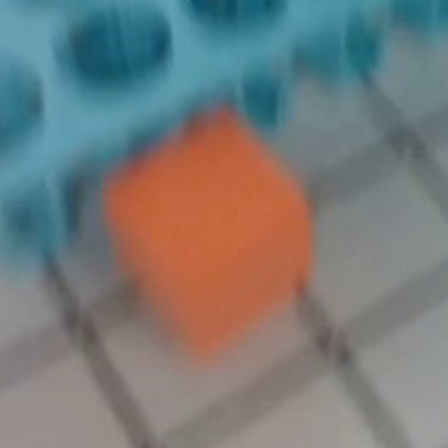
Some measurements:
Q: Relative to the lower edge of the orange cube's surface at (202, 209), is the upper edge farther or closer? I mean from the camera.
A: Farther.
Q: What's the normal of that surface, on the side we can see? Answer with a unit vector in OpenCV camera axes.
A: [-0.08, -0.52, -0.85]
